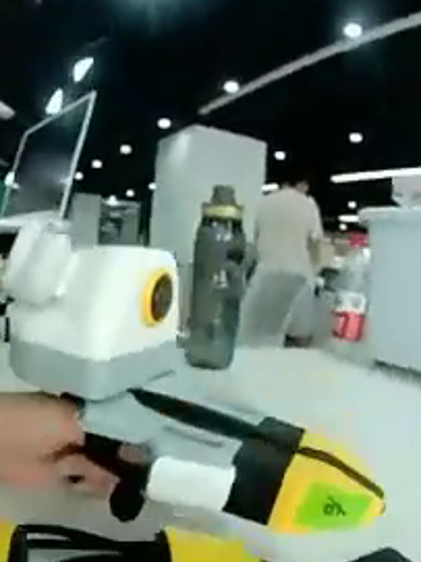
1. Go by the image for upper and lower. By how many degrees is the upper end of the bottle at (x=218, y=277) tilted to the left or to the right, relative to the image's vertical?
to the right by 4°
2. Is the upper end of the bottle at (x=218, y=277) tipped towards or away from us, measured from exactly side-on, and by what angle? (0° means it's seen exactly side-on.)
0°
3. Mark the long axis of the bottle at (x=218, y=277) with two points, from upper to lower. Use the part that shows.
(x=222, y=185) and (x=210, y=368)
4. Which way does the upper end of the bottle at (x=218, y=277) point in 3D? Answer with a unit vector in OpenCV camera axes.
(0.07, -1.00, 0.00)
